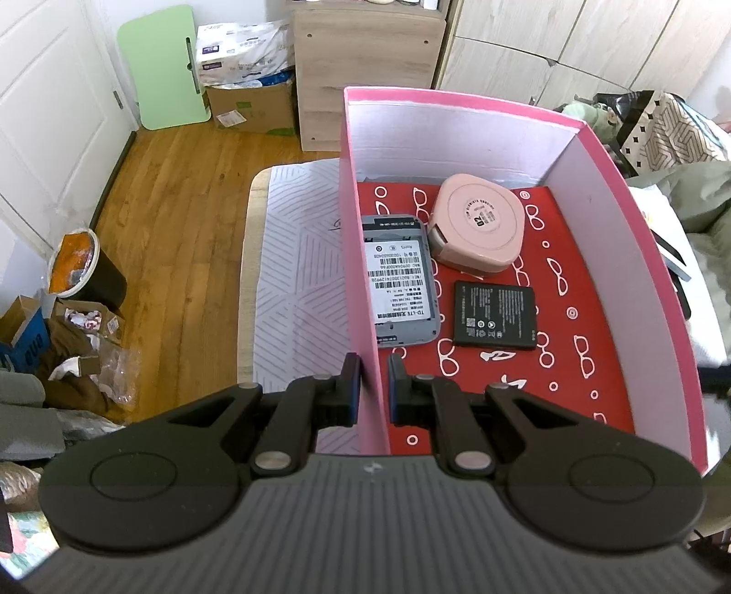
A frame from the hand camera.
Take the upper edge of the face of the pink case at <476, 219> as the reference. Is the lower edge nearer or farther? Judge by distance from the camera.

Nearer

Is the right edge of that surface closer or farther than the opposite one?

Farther

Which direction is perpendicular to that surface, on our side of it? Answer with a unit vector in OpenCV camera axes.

(0.08, -0.30, -0.95)

